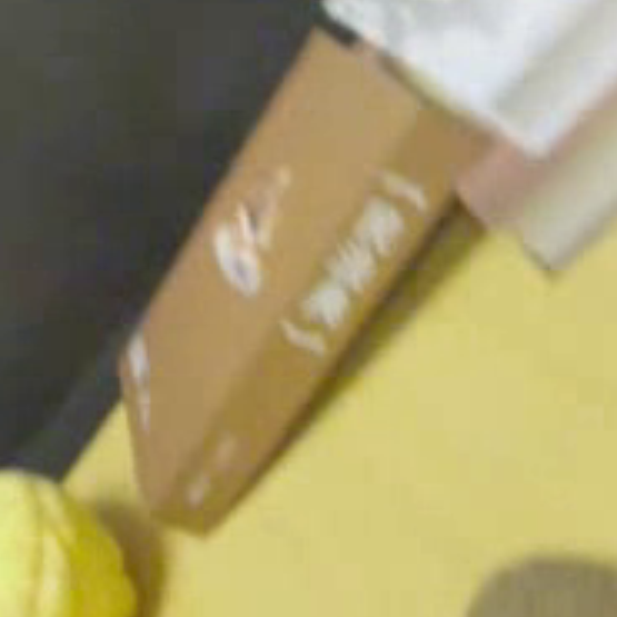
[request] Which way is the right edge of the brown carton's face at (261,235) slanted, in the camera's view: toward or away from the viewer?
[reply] toward the viewer
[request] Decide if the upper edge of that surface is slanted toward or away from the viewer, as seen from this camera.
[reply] away from the viewer
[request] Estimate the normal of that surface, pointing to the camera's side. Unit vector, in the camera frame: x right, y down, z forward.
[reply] [-0.83, -0.37, -0.41]
